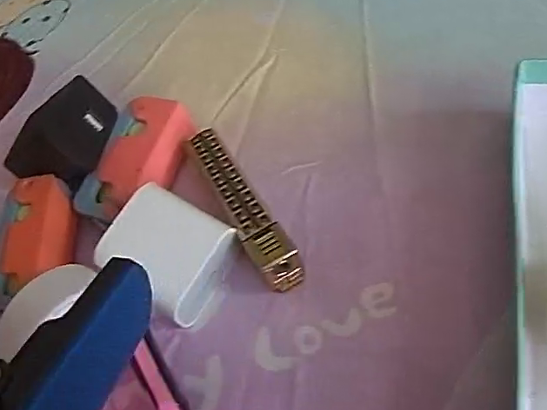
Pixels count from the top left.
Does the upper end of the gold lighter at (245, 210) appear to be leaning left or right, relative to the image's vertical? left
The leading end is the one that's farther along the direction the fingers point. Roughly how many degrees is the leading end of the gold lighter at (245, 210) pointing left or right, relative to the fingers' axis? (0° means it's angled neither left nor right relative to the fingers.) left by 37°
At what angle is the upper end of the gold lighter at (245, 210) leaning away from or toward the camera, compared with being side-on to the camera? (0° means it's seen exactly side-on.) away by 39°
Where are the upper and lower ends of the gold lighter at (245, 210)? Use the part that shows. (199, 132) and (294, 287)
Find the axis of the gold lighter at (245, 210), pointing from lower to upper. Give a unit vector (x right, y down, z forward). [-0.45, -0.67, 0.60]
